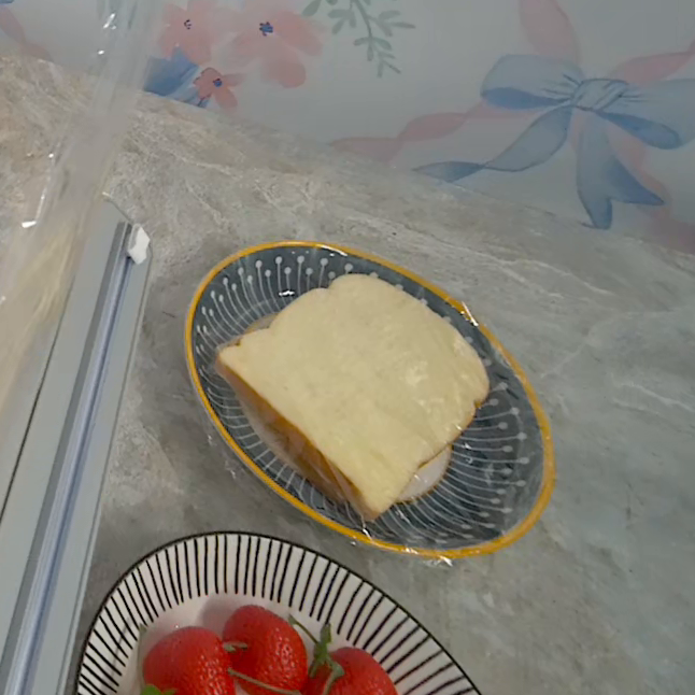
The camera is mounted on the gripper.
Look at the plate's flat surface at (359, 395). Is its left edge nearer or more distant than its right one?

nearer

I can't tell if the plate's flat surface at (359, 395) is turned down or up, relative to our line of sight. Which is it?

up

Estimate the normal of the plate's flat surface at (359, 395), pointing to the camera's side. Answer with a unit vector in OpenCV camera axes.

x=0.37, y=-0.57, z=-0.73

